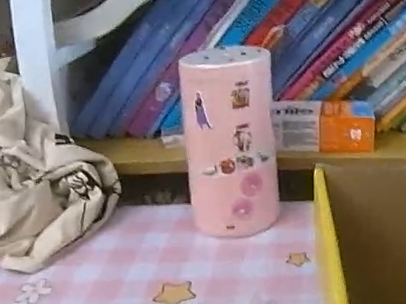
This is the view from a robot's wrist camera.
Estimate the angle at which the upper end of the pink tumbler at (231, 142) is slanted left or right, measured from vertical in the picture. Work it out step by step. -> Ends: upper (224, 47); lower (241, 236)
Result: Left by 5 deg
